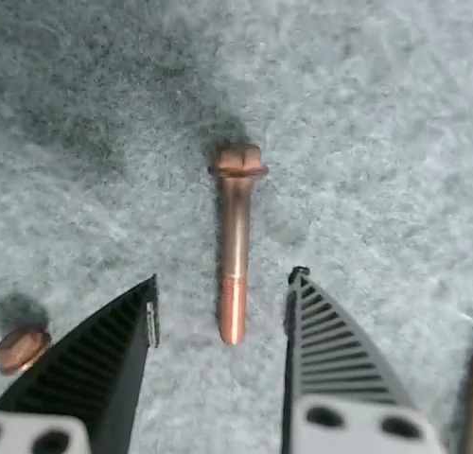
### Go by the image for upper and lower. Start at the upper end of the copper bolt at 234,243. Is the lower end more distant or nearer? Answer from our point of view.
More distant.

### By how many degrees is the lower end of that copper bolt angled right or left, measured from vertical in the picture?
2° left.

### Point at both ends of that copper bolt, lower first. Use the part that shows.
230,344 and 238,144

